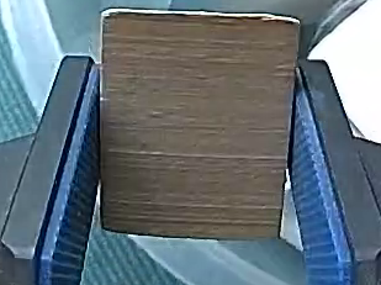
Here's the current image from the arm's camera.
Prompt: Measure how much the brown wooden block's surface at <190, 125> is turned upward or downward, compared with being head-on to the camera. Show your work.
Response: Normal (right, down, forward): [-0.01, 0.44, -0.90]
Result: 25° down

